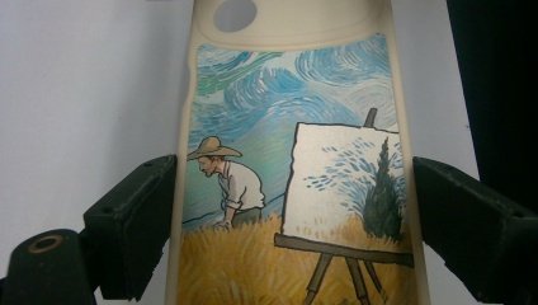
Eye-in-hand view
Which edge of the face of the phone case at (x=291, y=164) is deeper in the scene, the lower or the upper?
upper

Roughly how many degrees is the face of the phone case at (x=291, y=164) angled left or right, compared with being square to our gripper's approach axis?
4° left

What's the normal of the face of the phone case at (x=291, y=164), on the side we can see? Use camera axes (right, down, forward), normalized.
[-0.05, -0.28, -0.96]

